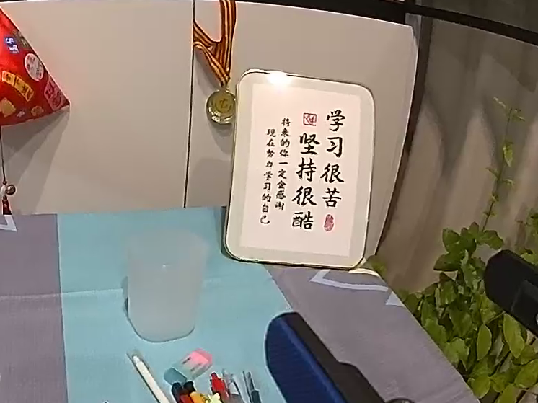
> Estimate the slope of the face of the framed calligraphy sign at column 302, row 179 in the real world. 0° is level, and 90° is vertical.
65°.
